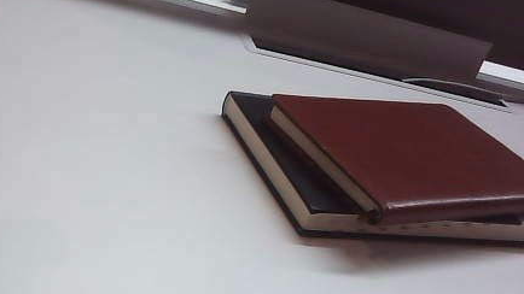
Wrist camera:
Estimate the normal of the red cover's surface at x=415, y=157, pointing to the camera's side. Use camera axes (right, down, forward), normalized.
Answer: x=0.35, y=-0.83, z=-0.43
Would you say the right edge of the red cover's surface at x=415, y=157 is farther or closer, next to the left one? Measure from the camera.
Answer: Farther
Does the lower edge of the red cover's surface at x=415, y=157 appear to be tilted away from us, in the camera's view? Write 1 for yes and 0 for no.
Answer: 0
